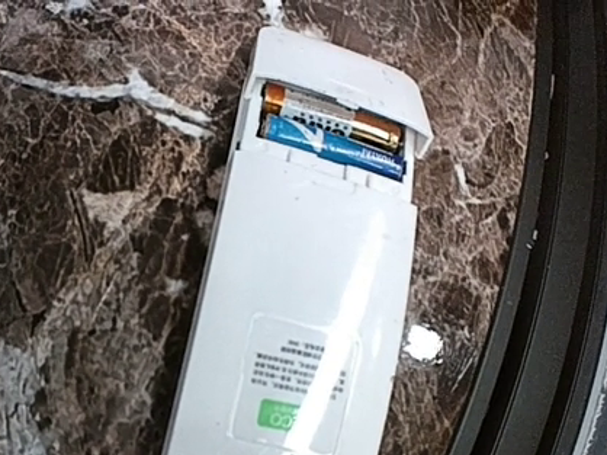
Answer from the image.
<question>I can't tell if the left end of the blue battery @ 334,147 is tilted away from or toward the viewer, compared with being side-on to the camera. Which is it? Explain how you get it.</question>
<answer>Ends: left 263,127; right 404,172
Axis, right to left (right, down, forward): [-0.93, -0.25, -0.26]
Result: toward the viewer</answer>
